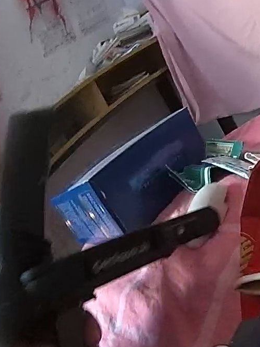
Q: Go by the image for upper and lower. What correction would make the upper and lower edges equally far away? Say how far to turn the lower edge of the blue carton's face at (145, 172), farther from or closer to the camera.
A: Turn it farther from the camera by 11 deg
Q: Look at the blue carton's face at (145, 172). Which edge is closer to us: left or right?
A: Left
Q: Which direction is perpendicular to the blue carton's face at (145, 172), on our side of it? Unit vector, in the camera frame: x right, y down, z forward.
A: x=0.44, y=-0.16, z=-0.88
